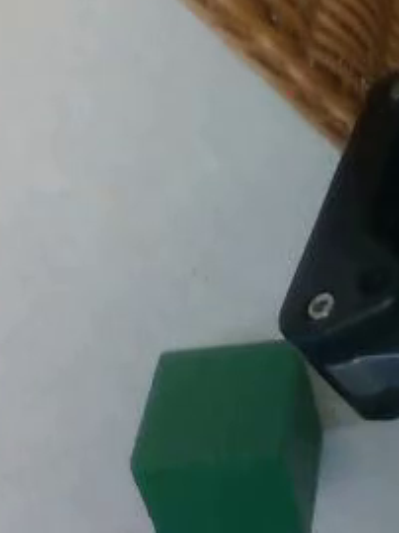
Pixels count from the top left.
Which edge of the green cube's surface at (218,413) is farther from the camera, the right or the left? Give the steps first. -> Normal (right, down, forward): (-0.21, -0.73, -0.65)
Result: left
